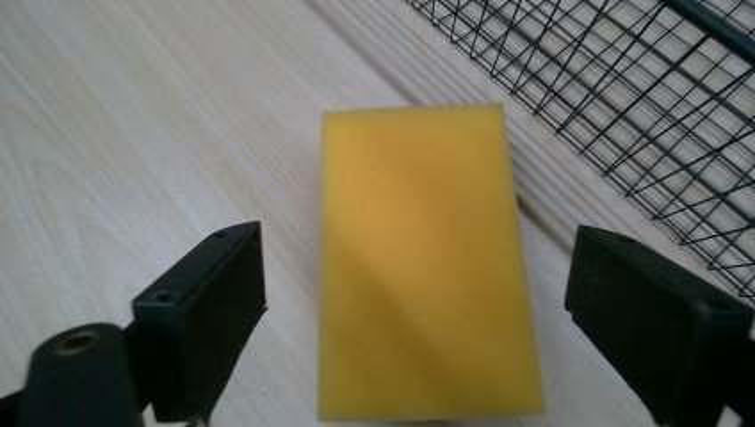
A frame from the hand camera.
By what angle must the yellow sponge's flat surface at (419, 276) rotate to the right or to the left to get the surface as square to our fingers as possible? Turn it 5 deg right.
